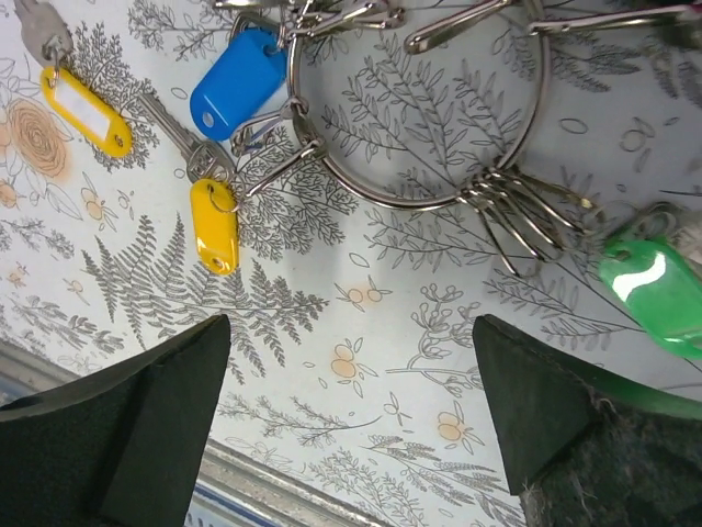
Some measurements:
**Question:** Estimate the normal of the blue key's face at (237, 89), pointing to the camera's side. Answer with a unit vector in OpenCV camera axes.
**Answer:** [-0.38, 0.45, -0.81]

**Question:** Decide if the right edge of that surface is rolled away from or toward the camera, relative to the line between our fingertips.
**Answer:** Toward the camera.

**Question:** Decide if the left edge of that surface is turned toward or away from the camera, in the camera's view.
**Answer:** Away from the camera.

